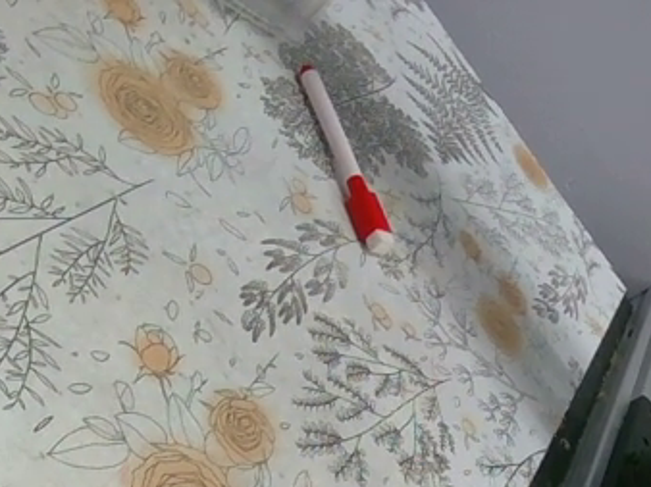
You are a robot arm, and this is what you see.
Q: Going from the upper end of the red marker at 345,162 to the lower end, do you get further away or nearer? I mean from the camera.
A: Nearer
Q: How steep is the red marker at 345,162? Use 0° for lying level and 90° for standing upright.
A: 1 deg
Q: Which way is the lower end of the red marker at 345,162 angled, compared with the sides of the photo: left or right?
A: Right
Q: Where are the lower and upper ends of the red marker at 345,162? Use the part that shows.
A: 383,252 and 304,65
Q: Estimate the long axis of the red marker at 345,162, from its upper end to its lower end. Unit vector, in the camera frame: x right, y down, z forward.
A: x=0.31, y=0.79, z=-0.53
